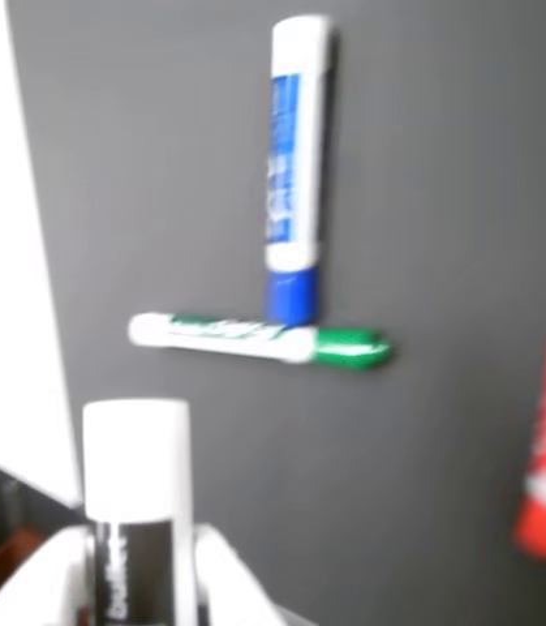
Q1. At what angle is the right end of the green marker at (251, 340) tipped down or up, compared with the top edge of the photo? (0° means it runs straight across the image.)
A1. down by 6 deg

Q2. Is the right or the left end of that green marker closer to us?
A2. right

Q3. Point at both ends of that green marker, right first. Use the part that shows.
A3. (393, 355) and (128, 327)

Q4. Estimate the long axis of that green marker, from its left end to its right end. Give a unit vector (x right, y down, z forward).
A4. (0.91, 0.06, -0.41)

